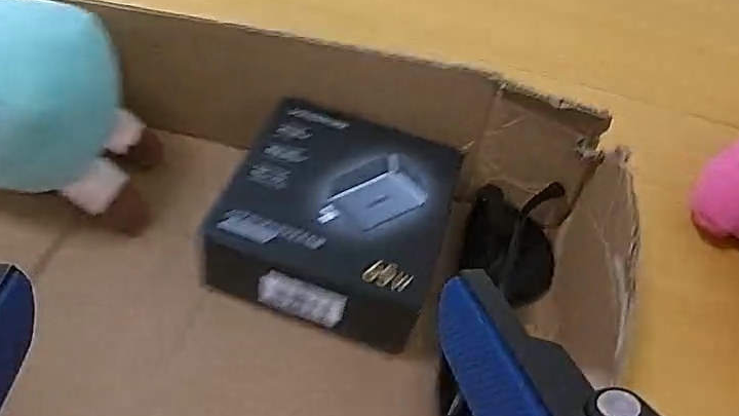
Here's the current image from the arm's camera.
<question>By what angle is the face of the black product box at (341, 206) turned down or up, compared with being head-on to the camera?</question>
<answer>up by 38 degrees</answer>
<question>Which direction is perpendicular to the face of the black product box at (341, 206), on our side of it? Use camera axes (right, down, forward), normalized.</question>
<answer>x=0.15, y=-0.61, z=-0.78</answer>
